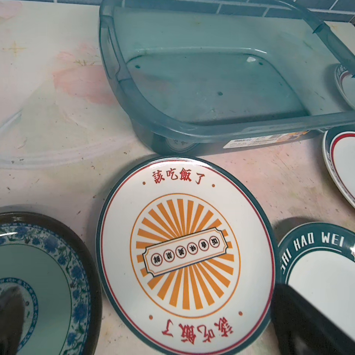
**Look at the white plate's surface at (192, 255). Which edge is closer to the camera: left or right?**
the left edge

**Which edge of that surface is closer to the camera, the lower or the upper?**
the lower edge

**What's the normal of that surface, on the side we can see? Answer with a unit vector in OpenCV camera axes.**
[0.23, -0.45, -0.86]

